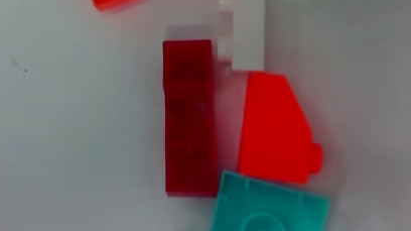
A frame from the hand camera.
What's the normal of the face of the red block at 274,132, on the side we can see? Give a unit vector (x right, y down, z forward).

x=-0.04, y=-0.01, z=-1.00

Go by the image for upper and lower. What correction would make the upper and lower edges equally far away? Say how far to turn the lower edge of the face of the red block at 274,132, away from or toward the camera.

Turn it toward the camera by 1°

